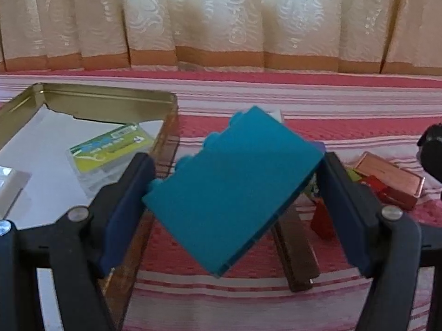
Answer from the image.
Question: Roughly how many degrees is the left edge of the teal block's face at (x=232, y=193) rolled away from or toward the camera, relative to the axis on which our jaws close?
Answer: 1° away.

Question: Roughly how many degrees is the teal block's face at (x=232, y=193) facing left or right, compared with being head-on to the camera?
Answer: 0°.

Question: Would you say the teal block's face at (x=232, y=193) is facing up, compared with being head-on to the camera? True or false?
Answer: True.

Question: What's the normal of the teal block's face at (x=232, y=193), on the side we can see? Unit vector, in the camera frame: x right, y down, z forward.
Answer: x=-0.04, y=-0.44, z=-0.90

